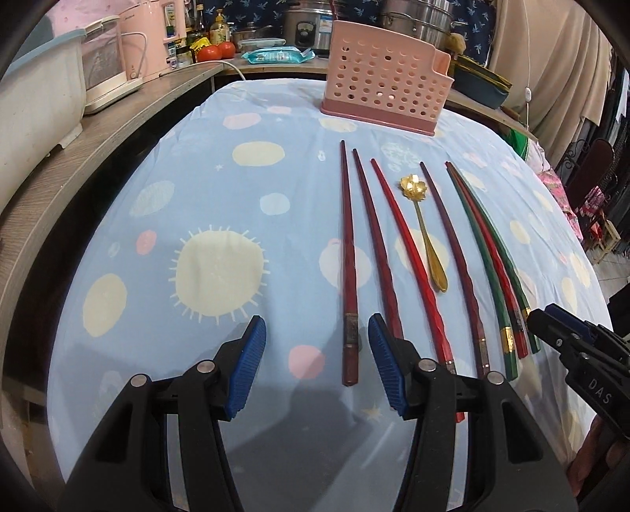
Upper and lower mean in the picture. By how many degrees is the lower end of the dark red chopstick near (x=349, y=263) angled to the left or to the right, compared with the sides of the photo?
2 deg right
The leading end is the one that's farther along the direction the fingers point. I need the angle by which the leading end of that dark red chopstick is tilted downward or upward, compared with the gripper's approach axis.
39 deg up
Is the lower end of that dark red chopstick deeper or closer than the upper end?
closer
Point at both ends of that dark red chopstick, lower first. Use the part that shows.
(x=350, y=386) and (x=342, y=140)
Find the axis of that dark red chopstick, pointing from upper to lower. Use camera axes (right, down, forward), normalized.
[-0.05, 0.82, -0.58]
